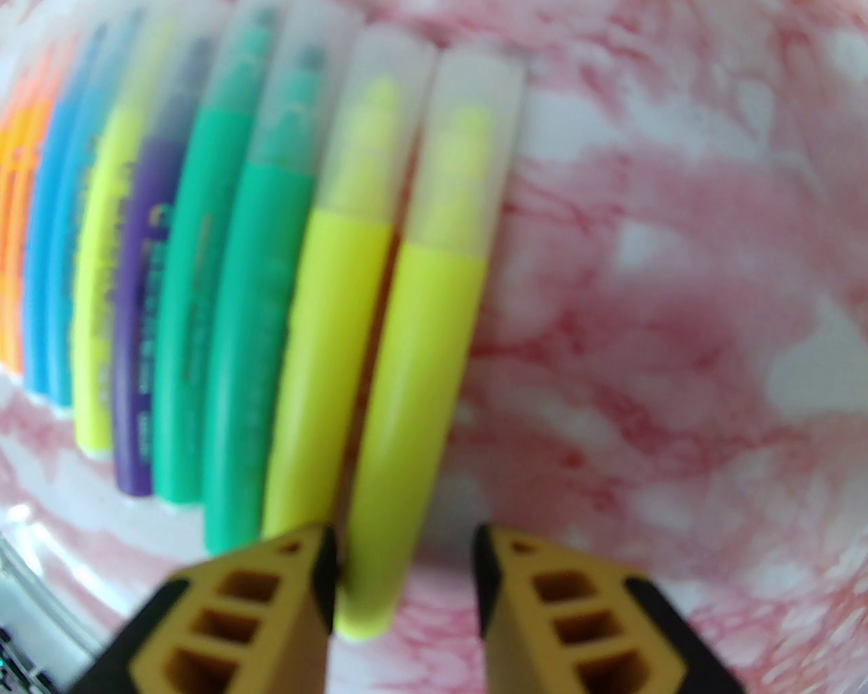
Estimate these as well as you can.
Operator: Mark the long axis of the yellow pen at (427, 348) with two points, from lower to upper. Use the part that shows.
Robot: (354, 639) and (492, 52)
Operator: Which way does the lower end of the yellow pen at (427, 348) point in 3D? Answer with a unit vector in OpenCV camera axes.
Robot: [-0.23, 0.96, 0.14]
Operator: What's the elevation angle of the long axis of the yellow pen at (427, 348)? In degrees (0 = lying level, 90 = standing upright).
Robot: 7 degrees
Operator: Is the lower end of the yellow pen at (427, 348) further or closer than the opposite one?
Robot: further
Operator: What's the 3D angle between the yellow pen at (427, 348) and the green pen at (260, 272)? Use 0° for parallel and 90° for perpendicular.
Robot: 2 degrees
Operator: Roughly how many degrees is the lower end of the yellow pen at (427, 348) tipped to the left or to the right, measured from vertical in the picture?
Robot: 13 degrees left
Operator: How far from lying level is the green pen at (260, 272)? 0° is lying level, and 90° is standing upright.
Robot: 5 degrees
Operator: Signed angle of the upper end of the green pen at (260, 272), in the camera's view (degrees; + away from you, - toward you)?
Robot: -7
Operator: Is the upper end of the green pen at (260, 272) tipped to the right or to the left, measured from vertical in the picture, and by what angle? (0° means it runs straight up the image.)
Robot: 10 degrees right
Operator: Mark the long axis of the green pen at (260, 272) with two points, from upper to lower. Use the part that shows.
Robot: (330, 0) and (236, 556)
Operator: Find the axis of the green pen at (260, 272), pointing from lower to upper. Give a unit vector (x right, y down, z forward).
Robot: [0.20, -0.96, -0.17]
